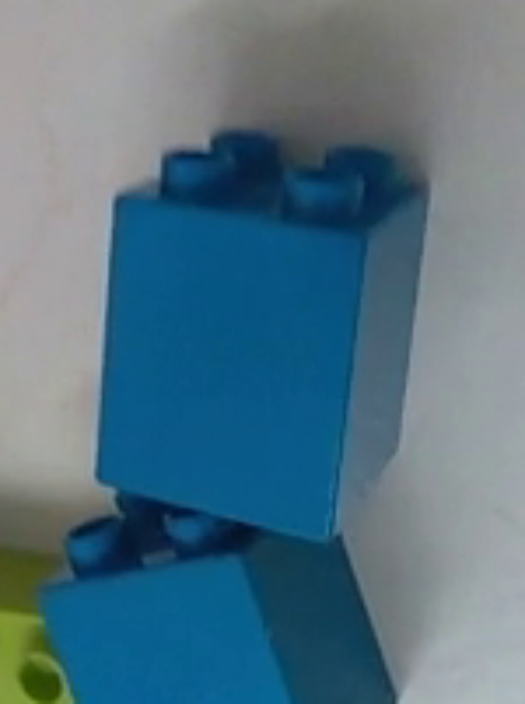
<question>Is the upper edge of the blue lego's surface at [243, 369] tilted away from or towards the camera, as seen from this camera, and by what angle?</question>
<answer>17 degrees towards</answer>
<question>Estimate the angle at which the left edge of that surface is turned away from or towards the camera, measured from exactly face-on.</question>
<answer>20 degrees away</answer>
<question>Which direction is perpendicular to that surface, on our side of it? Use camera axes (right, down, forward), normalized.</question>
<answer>[-0.32, 0.26, -0.91]</answer>
